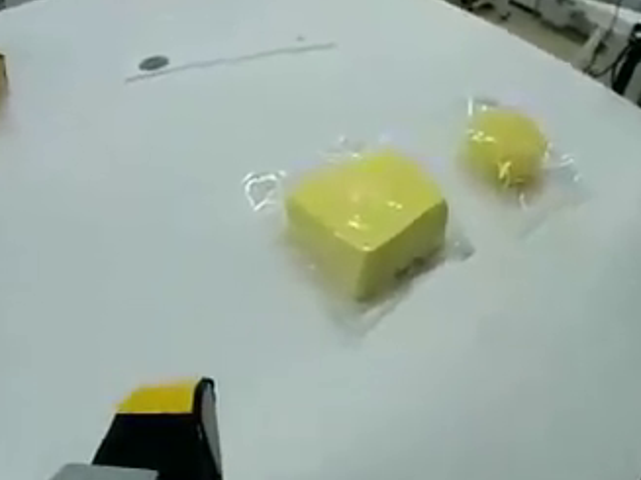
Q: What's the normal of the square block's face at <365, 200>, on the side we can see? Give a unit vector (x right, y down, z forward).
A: [0.03, -0.68, -0.73]
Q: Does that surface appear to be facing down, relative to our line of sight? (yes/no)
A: No.
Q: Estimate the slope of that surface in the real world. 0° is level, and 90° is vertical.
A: 1°.
